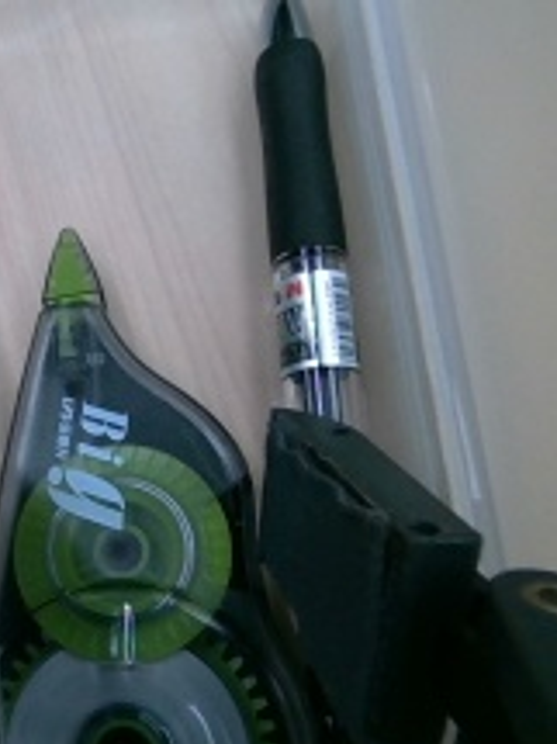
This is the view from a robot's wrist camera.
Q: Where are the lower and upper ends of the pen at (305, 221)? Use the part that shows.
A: (324, 421) and (283, 1)
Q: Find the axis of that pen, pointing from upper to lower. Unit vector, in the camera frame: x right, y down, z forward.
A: (0.08, 0.96, -0.26)
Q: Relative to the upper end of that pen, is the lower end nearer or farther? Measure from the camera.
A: nearer
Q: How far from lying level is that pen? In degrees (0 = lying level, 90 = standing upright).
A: 1 degree
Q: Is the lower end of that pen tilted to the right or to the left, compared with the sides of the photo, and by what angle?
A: right by 5 degrees
